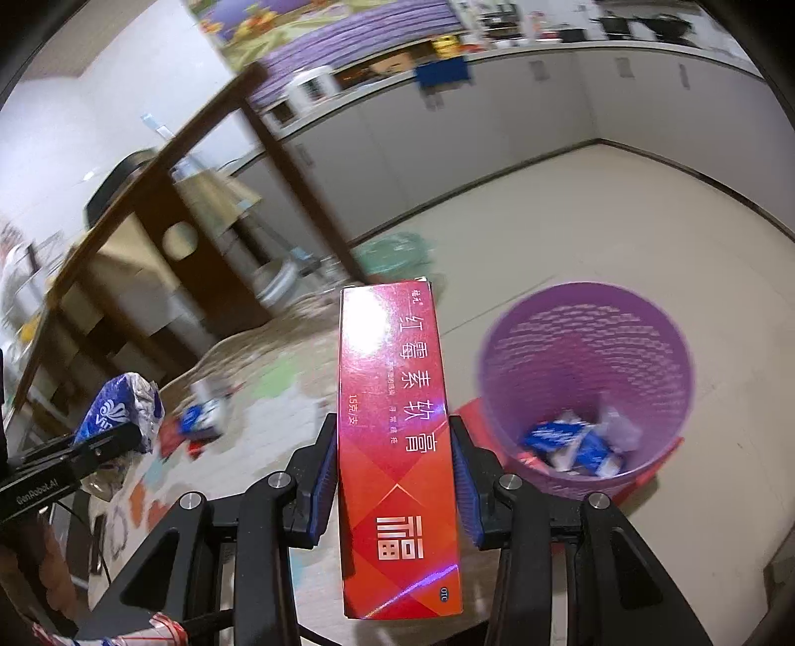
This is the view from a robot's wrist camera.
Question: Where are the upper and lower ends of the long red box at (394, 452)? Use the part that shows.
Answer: (386, 280) and (403, 621)

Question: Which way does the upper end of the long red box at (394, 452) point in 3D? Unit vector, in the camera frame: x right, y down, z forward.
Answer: [-0.05, -0.85, 0.53]

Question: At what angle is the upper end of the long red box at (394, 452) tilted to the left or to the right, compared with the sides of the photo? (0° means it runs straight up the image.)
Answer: To the left by 3°

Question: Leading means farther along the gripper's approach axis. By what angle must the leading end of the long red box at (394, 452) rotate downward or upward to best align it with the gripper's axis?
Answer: Turn it downward by 47°

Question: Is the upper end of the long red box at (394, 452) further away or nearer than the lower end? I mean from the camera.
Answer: Further away

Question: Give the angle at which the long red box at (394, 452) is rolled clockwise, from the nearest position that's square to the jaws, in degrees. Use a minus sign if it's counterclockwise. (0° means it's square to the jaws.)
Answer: -4

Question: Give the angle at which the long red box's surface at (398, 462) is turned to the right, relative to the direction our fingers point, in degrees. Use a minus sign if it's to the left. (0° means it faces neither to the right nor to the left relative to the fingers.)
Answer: -5

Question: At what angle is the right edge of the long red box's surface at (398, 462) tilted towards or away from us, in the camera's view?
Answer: Towards us by 2°

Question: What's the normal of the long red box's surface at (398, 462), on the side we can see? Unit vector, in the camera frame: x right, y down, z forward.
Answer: [-0.05, -0.53, -0.85]

